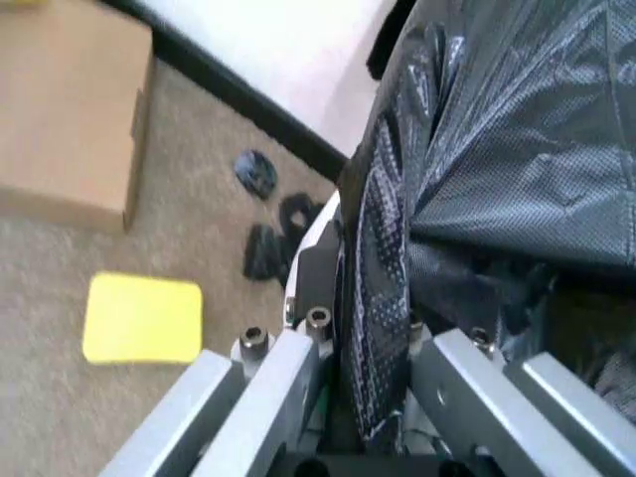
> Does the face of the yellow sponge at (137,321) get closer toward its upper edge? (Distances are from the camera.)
no
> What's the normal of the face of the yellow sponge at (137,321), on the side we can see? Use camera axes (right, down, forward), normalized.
[0.50, -0.32, -0.80]
